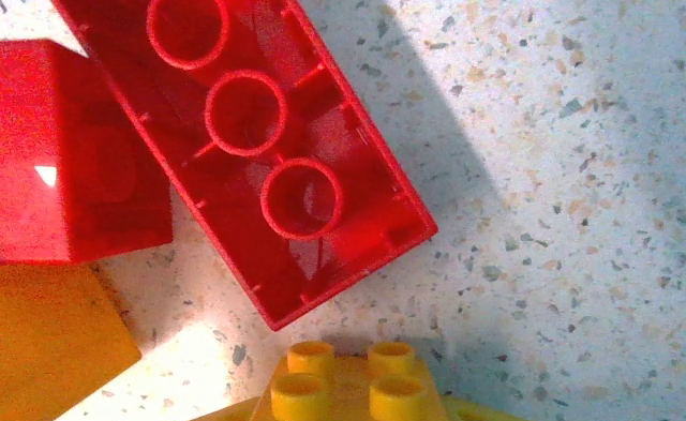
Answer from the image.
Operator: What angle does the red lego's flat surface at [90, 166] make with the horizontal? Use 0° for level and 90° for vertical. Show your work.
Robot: Normal (right, down, forward): [0.99, 0.00, -0.13]
Up: [-0.08, 0.03, -1.00]
Result: 87°.
